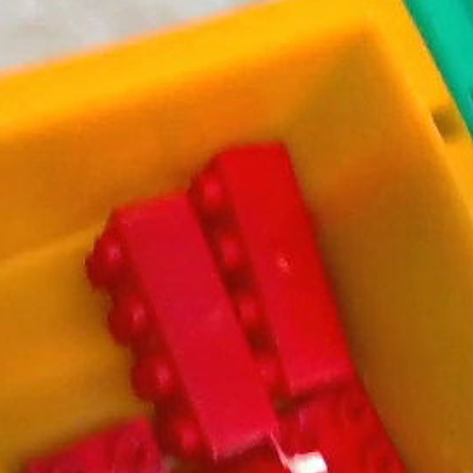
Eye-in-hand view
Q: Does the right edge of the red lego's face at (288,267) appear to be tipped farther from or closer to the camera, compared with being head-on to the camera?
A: Farther from the camera.
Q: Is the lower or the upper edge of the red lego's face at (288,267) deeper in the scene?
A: The upper edge.
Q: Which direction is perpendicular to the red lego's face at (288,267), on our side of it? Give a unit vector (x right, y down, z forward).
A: x=0.38, y=-0.30, z=-0.88
